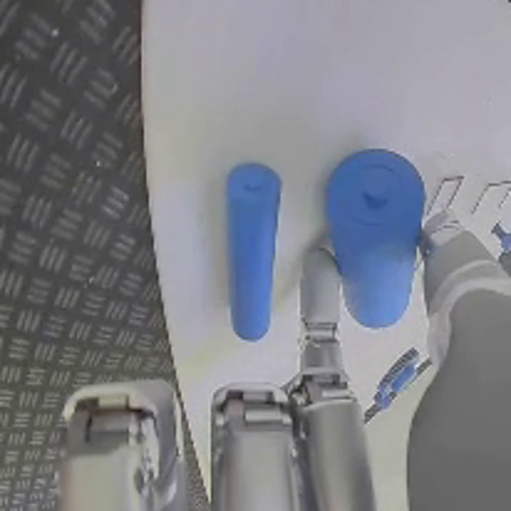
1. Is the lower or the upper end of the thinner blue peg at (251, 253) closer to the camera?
The upper end
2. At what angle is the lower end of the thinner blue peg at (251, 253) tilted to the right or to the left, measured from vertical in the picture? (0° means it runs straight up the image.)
1 degree to the left
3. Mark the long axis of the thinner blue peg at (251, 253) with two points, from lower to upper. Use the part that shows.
(251, 341) and (254, 165)
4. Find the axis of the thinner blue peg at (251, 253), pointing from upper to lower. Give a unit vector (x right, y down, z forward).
(-0.02, 0.75, 0.66)
